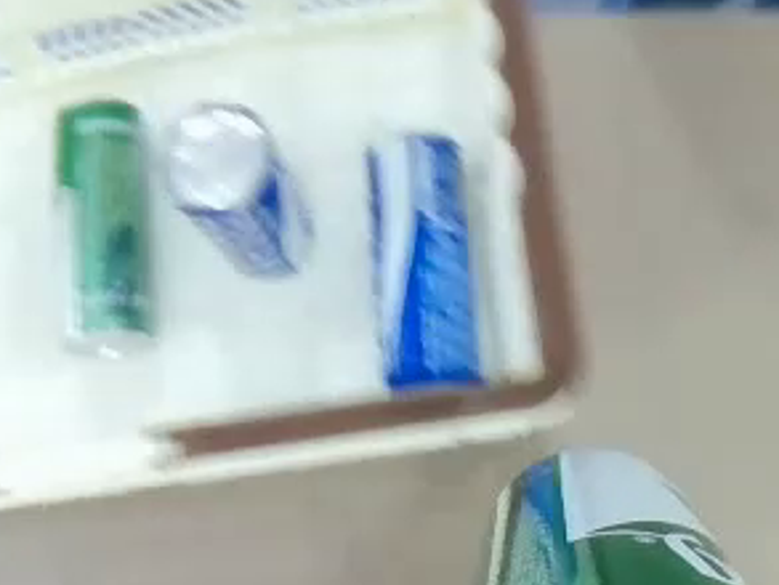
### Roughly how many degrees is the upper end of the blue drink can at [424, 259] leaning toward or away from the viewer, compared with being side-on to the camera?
10° away from the viewer

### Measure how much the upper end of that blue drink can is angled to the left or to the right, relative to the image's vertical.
5° to the left

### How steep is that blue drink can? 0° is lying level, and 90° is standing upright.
3°

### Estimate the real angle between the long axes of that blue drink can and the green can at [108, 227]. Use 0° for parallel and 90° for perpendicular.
2°

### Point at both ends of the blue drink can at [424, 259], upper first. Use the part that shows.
[413, 133] and [437, 385]

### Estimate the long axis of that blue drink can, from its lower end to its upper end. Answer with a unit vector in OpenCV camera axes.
x=-0.10, y=-0.99, z=0.14

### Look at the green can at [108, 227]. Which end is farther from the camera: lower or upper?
the upper end

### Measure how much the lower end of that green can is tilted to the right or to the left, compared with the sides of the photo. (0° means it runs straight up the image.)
4° to the right

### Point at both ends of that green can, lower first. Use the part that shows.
[119, 355] and [102, 99]

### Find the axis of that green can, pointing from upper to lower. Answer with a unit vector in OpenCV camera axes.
x=0.13, y=0.98, z=-0.16

